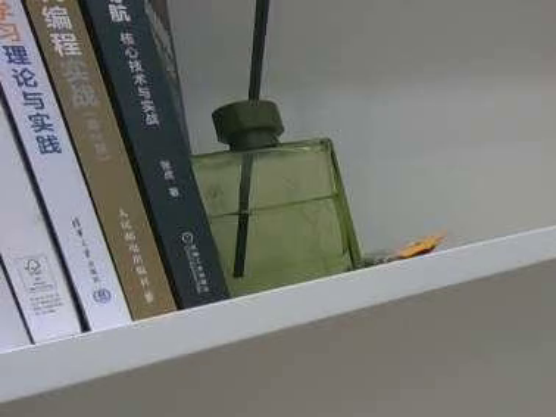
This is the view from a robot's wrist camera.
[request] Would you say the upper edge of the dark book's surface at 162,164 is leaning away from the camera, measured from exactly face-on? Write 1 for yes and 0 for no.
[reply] 1
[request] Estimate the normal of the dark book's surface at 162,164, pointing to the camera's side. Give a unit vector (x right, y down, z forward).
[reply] [0.23, -0.20, -0.95]
